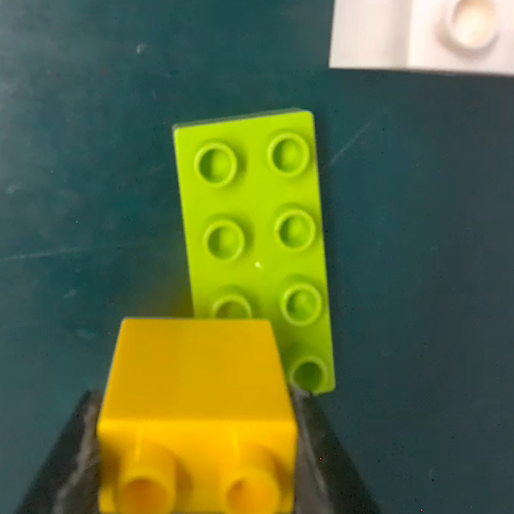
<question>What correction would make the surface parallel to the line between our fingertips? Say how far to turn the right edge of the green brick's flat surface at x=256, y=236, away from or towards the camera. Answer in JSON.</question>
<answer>{"turn": "towards", "degrees": 5}</answer>
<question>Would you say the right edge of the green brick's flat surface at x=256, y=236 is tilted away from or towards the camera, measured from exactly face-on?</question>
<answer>away</answer>
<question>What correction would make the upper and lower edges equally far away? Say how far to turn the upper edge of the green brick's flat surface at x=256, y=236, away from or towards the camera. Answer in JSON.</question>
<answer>{"turn": "away", "degrees": 14}</answer>
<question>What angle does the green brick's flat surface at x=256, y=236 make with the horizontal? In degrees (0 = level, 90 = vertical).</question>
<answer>3°</answer>
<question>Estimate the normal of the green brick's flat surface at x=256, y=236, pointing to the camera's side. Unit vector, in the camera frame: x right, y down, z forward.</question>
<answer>x=0.23, y=0.27, z=-0.93</answer>
